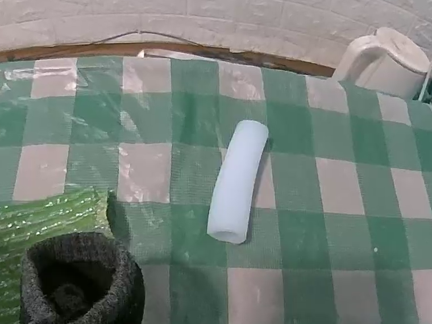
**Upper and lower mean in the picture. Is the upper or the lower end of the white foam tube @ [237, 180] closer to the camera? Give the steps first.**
Ends: lower [221, 240]; upper [251, 120]
Axis, upper to lower (right, down, forward): (-0.25, 0.86, -0.44)
Result: Lower

